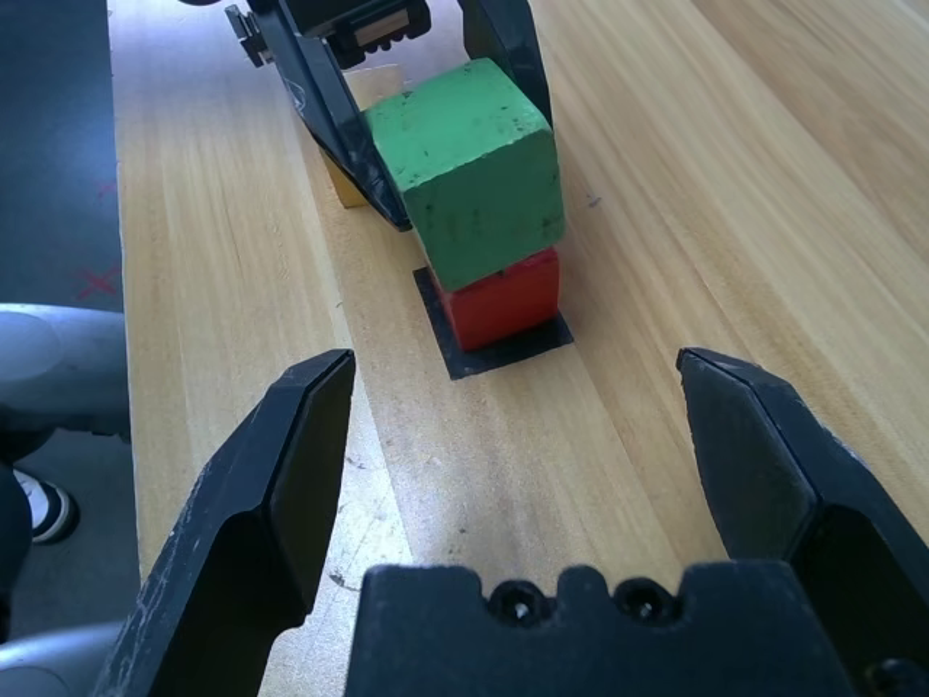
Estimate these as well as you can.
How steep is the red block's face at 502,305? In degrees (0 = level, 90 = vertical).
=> 90 degrees
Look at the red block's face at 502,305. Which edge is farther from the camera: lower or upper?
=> lower
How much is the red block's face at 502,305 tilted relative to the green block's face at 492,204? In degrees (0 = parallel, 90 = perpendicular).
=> 12 degrees
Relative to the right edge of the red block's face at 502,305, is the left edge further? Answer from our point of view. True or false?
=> false
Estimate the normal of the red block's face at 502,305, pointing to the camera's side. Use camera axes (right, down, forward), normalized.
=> (0.34, 0.82, -0.46)
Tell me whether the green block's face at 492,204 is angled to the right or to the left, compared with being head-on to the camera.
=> right
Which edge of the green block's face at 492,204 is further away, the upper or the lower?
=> lower
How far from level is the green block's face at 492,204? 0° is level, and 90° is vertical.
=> 78 degrees
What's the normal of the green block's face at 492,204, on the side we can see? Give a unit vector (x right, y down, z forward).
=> (0.33, 0.71, -0.62)
